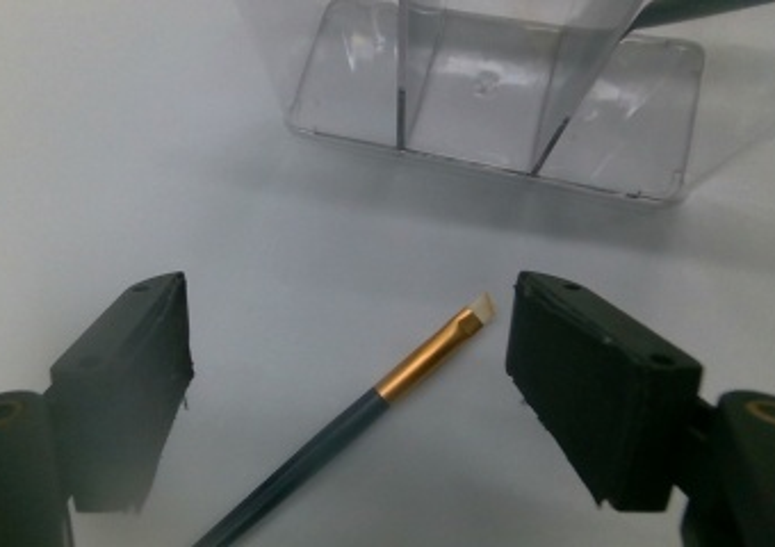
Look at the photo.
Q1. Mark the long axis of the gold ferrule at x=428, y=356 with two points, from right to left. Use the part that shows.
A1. x=476, y=314 and x=382, y=397

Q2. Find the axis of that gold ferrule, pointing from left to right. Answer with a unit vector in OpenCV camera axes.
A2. [0.74, -0.65, 0.18]

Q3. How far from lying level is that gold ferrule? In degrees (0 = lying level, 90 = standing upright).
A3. 1°.

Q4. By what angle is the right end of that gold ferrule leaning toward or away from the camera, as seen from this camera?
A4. Away from the camera by 7°.

